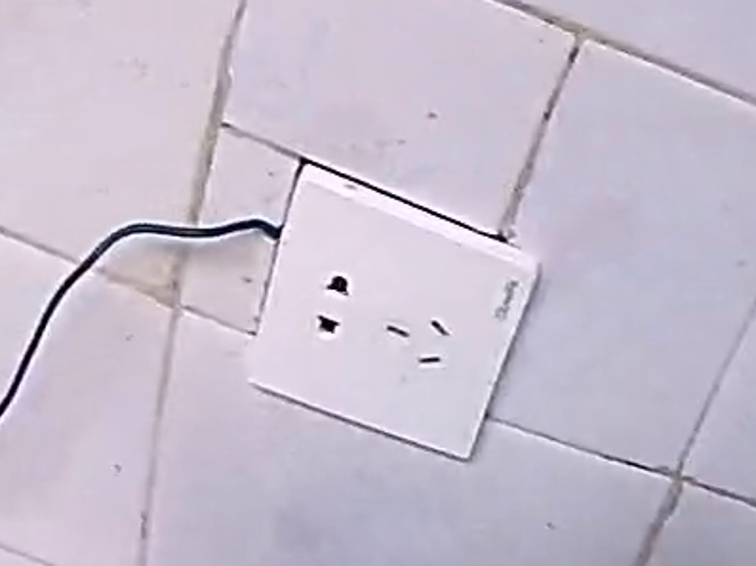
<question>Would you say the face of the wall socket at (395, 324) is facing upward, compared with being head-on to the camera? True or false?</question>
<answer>false</answer>
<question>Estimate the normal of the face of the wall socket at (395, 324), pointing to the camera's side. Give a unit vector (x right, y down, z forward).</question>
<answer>[-0.20, 0.55, -0.81]</answer>
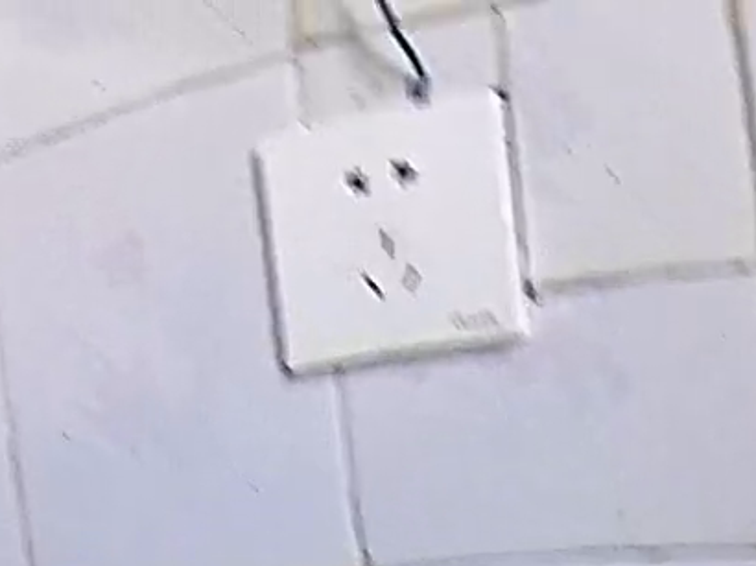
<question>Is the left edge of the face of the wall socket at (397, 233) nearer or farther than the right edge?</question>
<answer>farther</answer>
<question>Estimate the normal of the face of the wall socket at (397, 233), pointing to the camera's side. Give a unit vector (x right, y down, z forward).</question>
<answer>[-0.46, -0.07, -0.89]</answer>
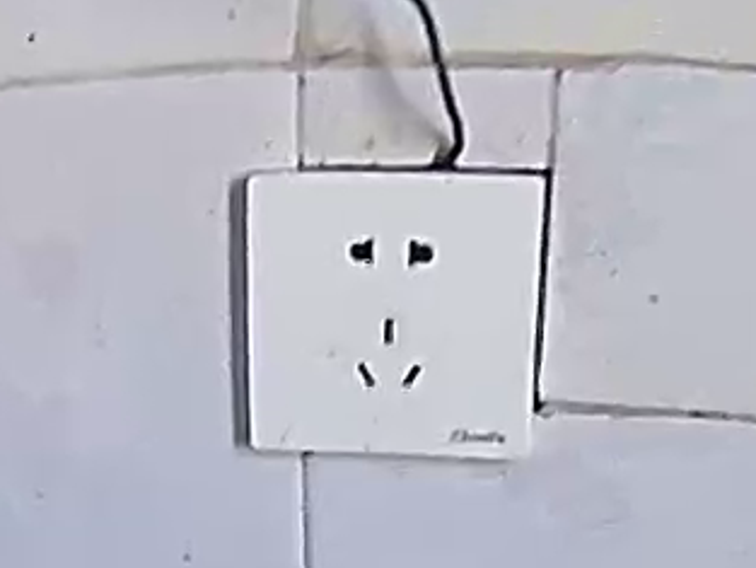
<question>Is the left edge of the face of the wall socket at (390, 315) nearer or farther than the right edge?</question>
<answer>farther</answer>
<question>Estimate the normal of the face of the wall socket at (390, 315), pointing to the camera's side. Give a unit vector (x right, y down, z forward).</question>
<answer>[-0.21, 0.19, -0.96]</answer>
